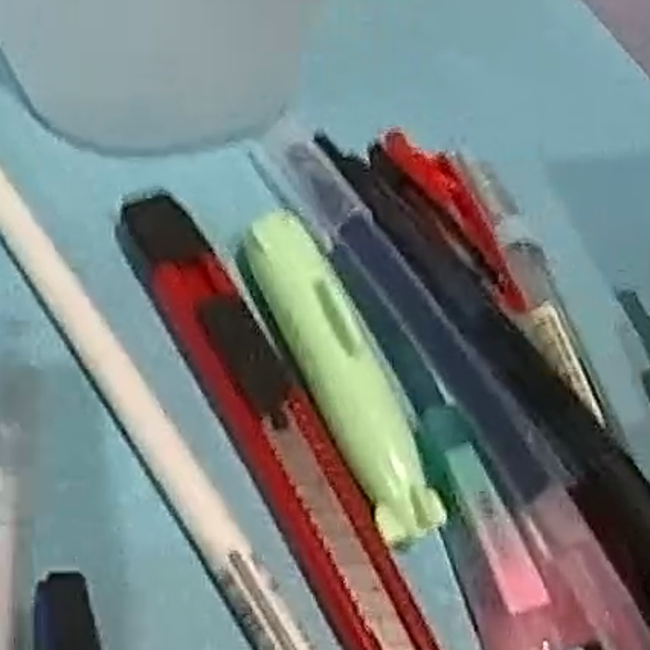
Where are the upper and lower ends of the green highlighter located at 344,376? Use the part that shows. 259,218 and 421,536
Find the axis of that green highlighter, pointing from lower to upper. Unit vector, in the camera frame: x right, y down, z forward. (-0.44, -0.81, 0.38)
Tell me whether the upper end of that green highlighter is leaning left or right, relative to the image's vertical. Left.
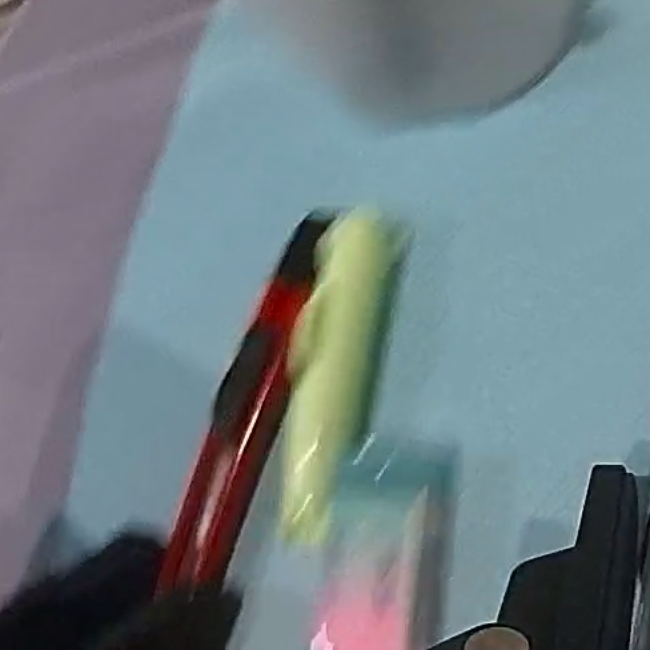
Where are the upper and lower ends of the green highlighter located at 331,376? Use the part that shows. 369,208 and 302,545
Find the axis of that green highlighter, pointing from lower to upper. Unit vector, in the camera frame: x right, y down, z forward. (0.22, -0.94, 0.27)
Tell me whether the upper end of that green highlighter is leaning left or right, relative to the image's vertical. Right.
